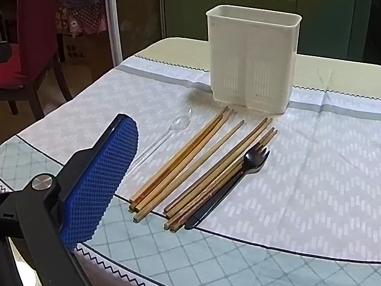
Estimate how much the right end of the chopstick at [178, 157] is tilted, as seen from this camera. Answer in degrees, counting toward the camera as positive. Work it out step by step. Ends: right [228, 108]; left [127, 205]
Axis, left to right (right, down, forward): (0.58, -0.58, 0.57)
Result: -33
